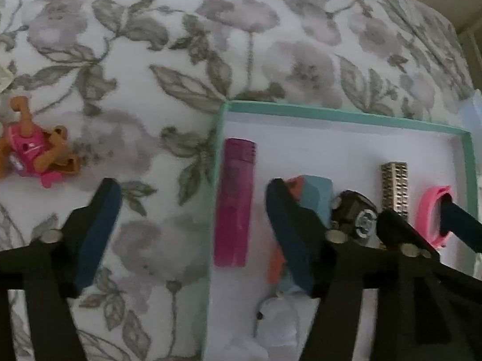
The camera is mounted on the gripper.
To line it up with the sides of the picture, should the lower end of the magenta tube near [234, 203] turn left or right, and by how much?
Turn it 5° right.
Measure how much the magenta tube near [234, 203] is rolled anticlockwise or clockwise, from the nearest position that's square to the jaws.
8° clockwise.
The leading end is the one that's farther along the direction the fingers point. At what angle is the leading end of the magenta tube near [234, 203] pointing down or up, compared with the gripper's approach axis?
55° up.
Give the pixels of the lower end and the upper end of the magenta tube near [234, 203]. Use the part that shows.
[227, 267] and [239, 138]
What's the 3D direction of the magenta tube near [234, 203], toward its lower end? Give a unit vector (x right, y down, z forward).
[-0.07, 0.99, -0.11]
